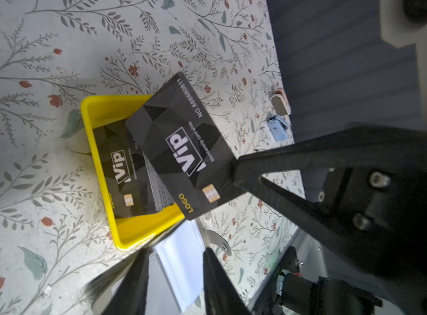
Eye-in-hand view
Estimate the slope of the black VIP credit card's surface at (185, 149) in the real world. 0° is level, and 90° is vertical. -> 57°
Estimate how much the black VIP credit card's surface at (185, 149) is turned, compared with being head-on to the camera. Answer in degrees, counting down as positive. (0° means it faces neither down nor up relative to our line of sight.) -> 12
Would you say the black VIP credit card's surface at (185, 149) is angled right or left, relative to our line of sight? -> left
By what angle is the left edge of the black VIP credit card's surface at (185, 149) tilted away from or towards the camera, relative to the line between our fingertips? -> away from the camera by 17°
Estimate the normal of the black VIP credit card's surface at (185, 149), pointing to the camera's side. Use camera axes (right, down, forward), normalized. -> [-0.07, 0.25, -0.97]
